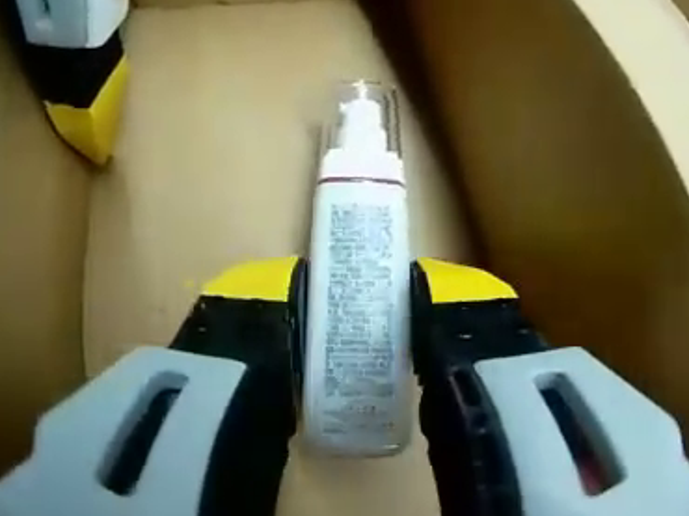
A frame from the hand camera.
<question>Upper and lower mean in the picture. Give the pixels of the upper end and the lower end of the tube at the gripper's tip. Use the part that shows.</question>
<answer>column 362, row 82 and column 352, row 456</answer>
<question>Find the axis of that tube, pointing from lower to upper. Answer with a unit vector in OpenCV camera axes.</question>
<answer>(0.04, -0.95, 0.32)</answer>
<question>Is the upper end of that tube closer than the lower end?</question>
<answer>no</answer>
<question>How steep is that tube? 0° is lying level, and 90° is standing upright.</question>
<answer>5 degrees</answer>
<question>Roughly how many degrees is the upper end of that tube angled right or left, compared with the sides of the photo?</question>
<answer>2 degrees right</answer>
